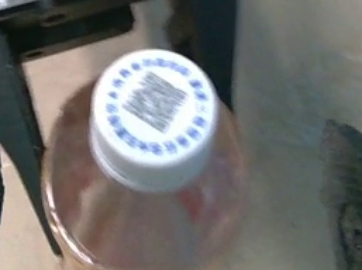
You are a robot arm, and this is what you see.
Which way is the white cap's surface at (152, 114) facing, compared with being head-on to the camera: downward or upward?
upward
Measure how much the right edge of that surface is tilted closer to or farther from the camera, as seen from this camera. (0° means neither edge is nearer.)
4° farther from the camera
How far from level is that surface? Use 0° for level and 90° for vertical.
2°
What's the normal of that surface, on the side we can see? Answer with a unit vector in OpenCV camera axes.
(0.12, -0.22, -0.97)
